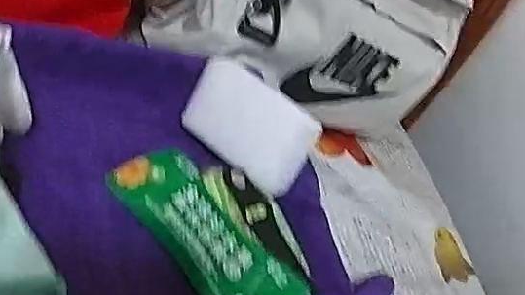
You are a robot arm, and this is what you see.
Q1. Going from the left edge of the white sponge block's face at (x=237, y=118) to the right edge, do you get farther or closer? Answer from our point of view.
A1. Closer

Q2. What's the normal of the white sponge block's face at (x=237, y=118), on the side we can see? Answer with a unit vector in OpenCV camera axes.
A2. (-0.38, 0.04, -0.92)

